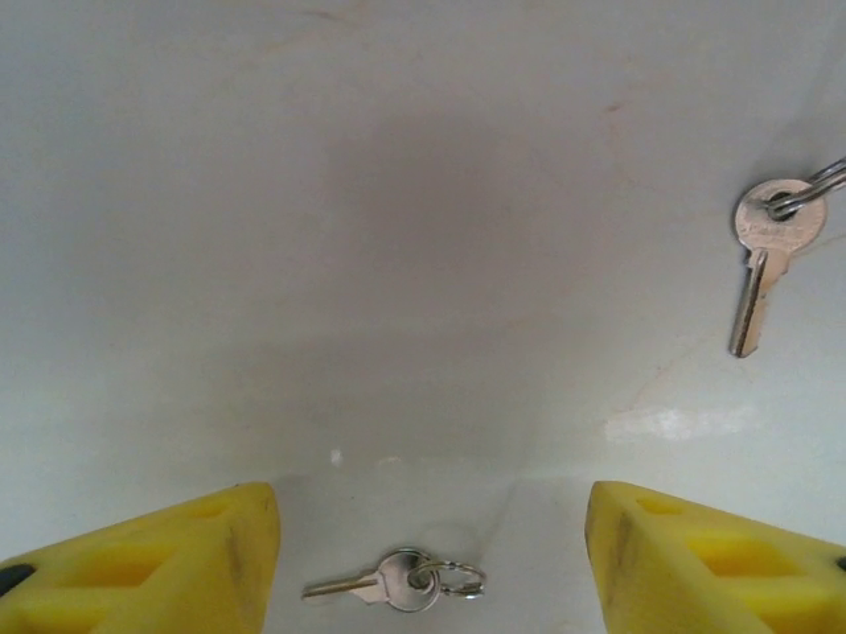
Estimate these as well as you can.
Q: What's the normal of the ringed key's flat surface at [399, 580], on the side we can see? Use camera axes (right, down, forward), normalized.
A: (0.01, 0.28, -0.96)
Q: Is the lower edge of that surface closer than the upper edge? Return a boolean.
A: False
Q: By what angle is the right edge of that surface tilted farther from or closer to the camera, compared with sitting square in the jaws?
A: Farther from the camera by 1 degree
